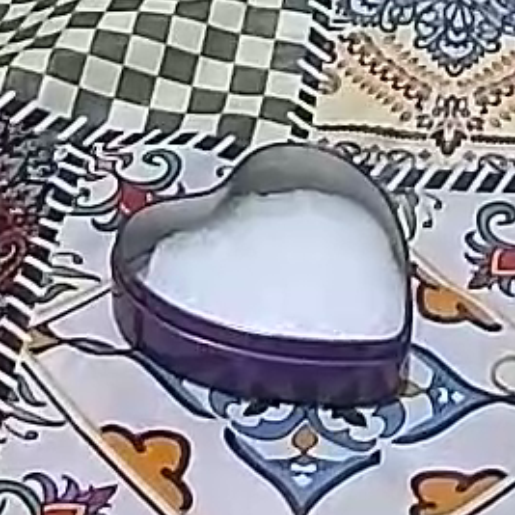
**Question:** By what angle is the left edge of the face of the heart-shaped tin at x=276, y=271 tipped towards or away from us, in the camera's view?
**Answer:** 5° towards us

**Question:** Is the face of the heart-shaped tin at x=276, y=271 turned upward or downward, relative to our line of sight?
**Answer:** upward

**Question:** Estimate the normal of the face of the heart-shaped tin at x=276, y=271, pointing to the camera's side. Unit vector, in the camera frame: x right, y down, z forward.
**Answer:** [0.05, -0.67, -0.74]

